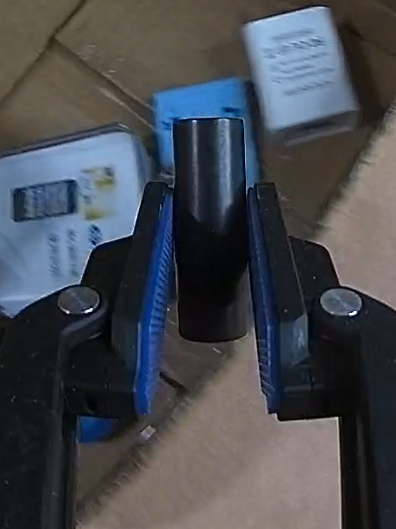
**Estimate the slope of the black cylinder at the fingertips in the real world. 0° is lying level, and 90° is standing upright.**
21°

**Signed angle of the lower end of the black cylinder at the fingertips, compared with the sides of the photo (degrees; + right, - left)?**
2

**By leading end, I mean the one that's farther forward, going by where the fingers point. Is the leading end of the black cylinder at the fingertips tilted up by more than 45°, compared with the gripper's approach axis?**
yes

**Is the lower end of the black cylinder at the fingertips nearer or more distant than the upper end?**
more distant

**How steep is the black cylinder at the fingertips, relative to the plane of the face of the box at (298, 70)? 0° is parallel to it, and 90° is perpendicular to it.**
20°

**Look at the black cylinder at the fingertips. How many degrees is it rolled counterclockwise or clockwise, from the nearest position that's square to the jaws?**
2° counterclockwise

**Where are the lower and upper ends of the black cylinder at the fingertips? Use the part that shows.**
(214, 342) and (208, 118)

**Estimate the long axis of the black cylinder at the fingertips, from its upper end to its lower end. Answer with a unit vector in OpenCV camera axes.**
(0.03, 0.97, 0.26)

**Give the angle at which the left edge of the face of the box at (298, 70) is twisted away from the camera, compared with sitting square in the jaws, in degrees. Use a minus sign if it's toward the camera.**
12

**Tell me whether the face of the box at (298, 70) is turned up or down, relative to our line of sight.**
up

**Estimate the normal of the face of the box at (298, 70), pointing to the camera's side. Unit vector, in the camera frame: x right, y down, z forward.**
(-0.22, -0.09, -0.97)

